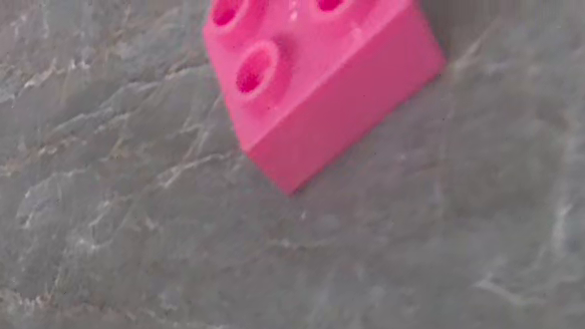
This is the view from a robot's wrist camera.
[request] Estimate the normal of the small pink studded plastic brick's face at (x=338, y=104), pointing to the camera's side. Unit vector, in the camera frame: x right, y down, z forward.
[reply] (0.36, 0.72, -0.60)
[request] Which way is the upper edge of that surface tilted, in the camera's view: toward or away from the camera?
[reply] Toward.
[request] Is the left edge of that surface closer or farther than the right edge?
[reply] Closer.
